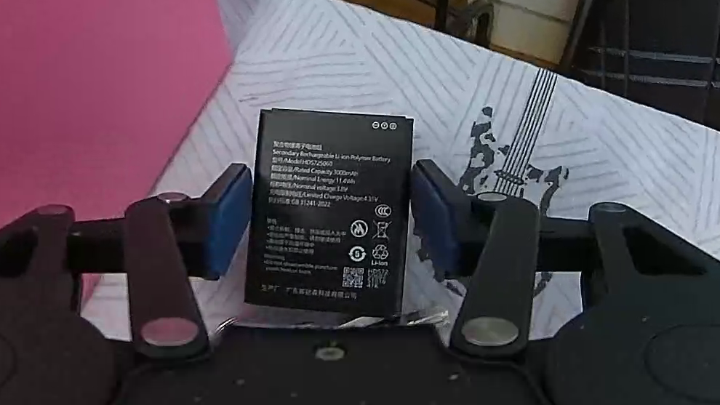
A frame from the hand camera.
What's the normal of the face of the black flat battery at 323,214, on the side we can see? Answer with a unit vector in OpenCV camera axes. x=0.00, y=-0.07, z=-1.00
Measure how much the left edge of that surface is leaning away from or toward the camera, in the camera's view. 4° away
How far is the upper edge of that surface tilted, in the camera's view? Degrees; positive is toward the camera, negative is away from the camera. -3
